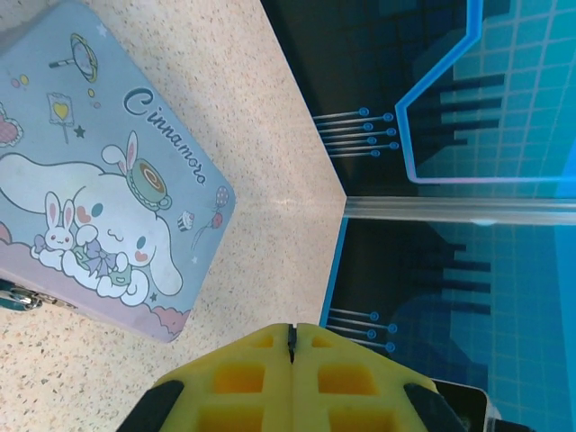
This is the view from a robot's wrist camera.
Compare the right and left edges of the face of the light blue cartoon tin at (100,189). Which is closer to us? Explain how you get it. Normal (right, down, forward): [0.89, 0.04, -0.46]
Result: The left edge.
